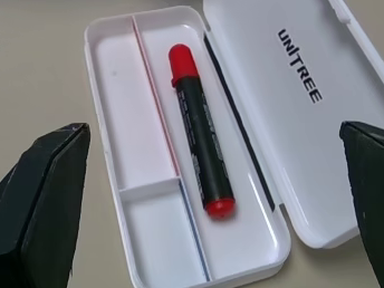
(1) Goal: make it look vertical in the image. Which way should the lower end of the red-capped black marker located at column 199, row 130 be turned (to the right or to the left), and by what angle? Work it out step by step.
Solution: Ends: lower column 223, row 218; upper column 175, row 45
Result: turn it 16° to the left
